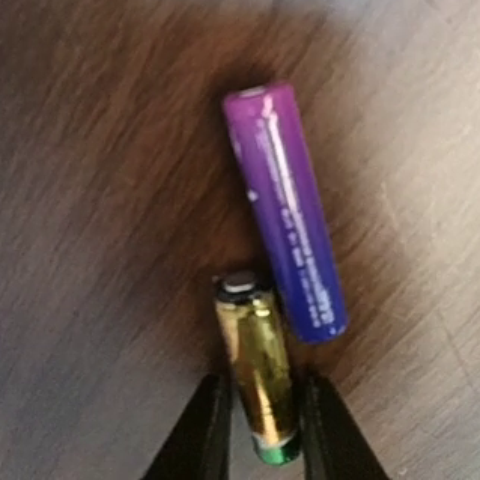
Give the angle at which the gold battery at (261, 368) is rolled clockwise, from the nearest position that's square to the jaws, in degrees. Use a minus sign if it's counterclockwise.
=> -10
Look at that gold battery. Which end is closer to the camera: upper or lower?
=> Upper.
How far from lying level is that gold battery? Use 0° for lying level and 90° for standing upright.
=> 1°.
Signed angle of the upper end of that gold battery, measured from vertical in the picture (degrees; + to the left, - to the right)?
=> 13
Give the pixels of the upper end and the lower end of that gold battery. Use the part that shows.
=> (240, 271) and (283, 464)
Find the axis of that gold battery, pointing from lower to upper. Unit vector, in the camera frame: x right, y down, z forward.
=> x=-0.18, y=-0.89, z=-0.41
